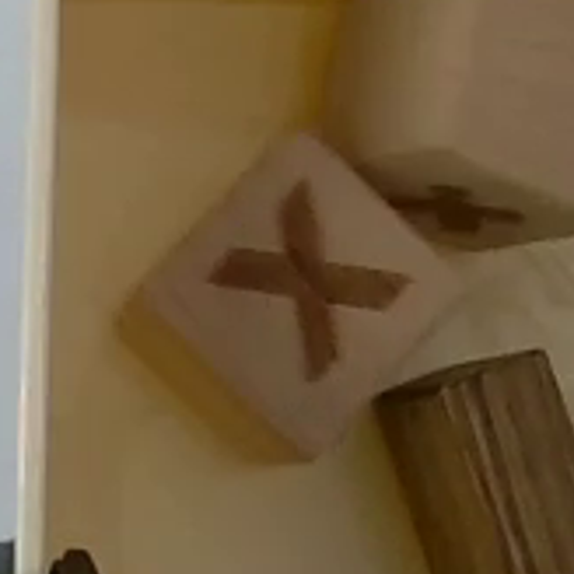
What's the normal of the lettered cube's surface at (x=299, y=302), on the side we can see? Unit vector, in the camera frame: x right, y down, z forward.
x=0.14, y=-0.12, z=-0.98
